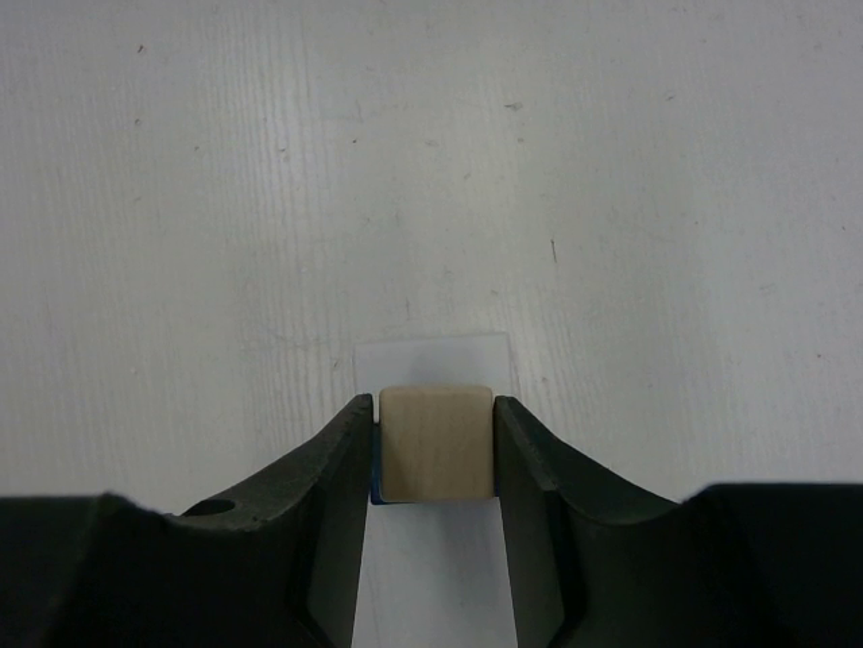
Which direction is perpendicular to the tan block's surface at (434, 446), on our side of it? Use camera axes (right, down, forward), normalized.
(0.00, -0.10, -0.99)
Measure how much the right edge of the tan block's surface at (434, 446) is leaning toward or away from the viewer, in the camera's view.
0 degrees
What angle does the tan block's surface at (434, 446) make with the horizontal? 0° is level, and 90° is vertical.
2 degrees
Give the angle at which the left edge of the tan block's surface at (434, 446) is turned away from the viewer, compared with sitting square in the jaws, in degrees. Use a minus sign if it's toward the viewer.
-1
